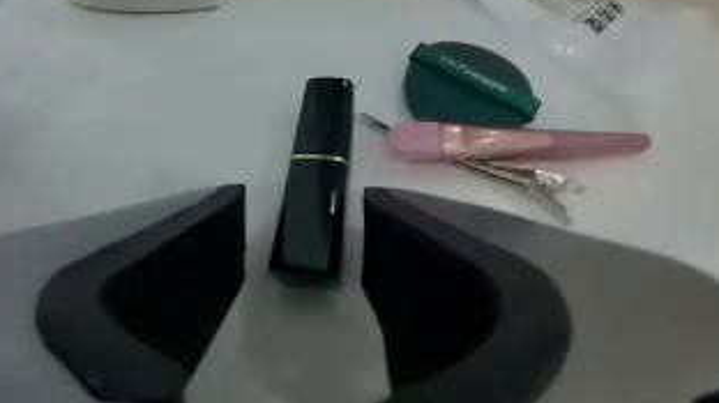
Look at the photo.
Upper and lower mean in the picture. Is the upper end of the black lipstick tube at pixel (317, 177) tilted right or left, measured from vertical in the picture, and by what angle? 7 degrees right
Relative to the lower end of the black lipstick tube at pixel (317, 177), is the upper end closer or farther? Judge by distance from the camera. farther
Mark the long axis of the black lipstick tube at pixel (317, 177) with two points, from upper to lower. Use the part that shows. (329, 76) and (303, 285)
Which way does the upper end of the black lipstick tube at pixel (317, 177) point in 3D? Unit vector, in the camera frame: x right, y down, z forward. x=0.04, y=-0.93, z=0.37
